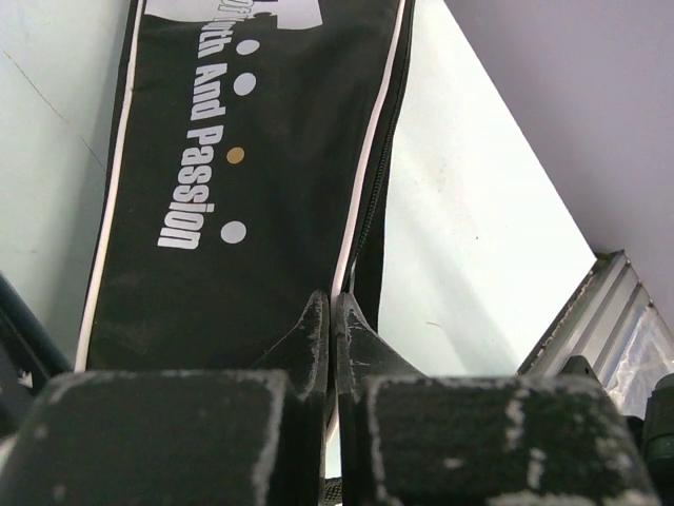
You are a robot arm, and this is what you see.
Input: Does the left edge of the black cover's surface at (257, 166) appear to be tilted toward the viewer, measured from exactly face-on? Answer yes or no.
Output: no
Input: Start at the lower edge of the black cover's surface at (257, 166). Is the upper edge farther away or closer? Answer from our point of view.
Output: farther away
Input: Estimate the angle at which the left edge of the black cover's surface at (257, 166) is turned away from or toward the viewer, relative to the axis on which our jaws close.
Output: 10 degrees away
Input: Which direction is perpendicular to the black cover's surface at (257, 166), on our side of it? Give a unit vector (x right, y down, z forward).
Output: [-0.20, -0.34, -0.92]
